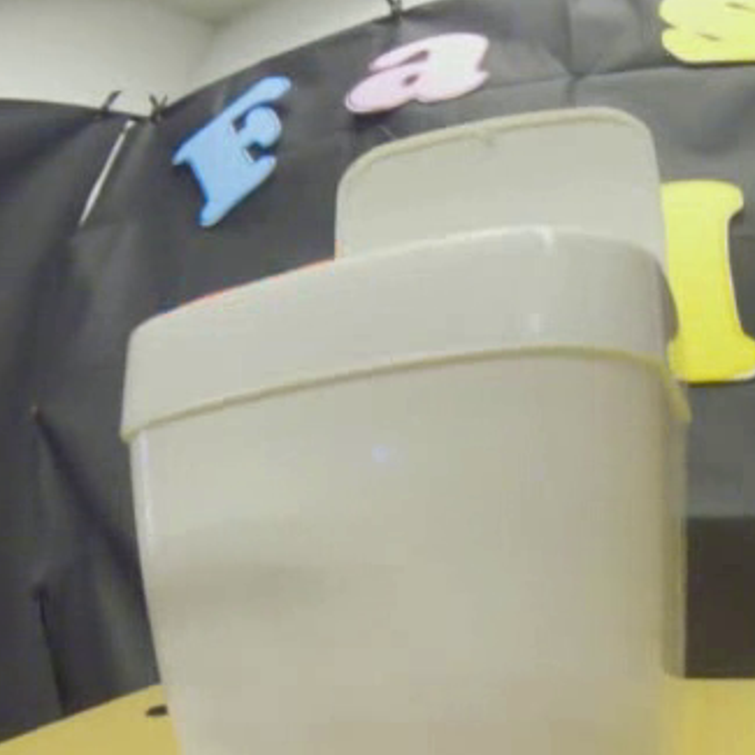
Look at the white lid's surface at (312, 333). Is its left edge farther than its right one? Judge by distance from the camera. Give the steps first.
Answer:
Normal (right, down, forward): [-0.41, -0.19, -0.89]
Result: yes
